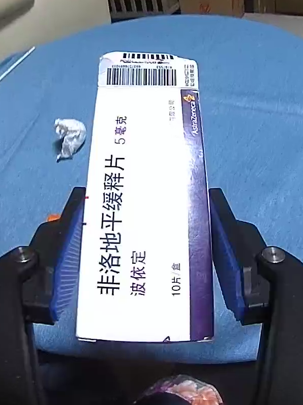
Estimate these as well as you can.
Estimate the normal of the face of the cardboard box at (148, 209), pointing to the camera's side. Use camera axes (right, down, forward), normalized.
x=0.02, y=-0.30, z=-0.95

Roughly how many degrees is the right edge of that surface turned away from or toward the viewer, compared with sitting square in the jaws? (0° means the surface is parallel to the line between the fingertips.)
0°

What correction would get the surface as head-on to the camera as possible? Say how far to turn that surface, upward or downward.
Turn it 16° downward

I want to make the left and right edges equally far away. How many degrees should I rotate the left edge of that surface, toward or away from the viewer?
Turn it 1° away from the viewer

